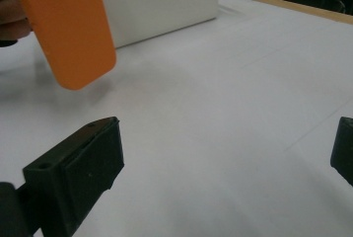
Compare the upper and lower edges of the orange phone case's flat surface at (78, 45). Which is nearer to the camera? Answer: the upper edge
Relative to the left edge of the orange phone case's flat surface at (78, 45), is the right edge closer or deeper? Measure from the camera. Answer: deeper
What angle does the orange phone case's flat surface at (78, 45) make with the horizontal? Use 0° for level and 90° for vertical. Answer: 89°
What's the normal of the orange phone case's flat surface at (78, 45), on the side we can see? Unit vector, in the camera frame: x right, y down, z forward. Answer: (0.79, 0.33, -0.52)
